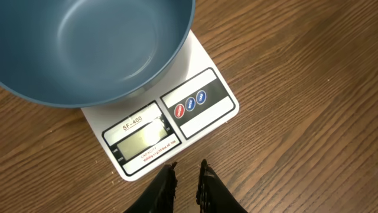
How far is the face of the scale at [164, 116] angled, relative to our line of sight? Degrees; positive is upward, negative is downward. 2
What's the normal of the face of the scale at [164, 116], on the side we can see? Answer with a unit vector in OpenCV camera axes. x=0.08, y=-0.09, z=-0.99
